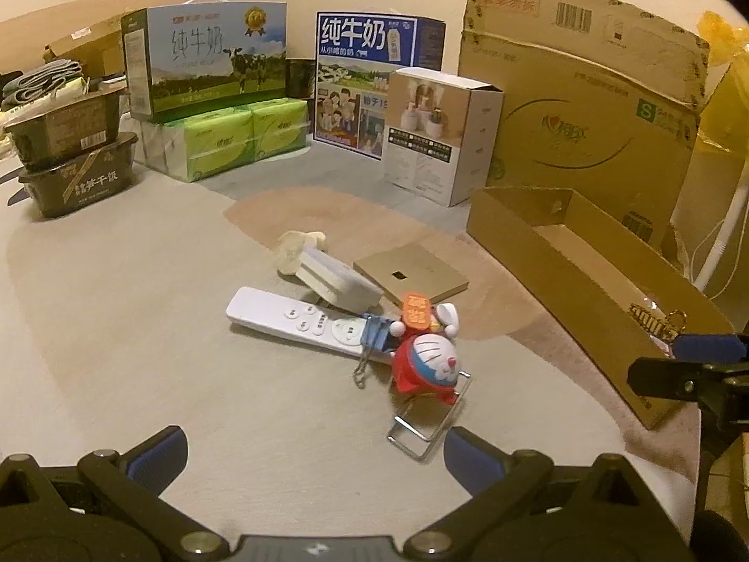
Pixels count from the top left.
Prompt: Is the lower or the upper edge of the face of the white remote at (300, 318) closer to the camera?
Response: lower

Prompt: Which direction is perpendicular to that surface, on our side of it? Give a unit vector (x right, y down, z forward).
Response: (0.19, -0.72, -0.66)

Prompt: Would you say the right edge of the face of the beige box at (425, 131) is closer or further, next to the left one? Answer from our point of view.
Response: closer

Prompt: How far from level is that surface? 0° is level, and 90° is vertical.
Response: 89°

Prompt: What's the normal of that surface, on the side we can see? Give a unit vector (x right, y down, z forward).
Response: (-0.62, 0.39, -0.68)

